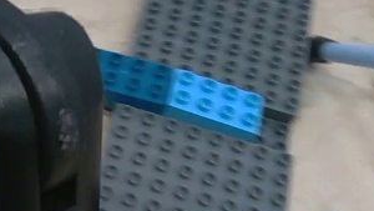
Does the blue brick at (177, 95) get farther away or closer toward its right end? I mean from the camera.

Farther away

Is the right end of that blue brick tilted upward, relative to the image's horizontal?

No

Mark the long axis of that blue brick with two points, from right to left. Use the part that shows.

(265, 121) and (93, 71)

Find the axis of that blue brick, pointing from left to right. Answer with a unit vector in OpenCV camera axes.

(0.94, 0.30, 0.16)

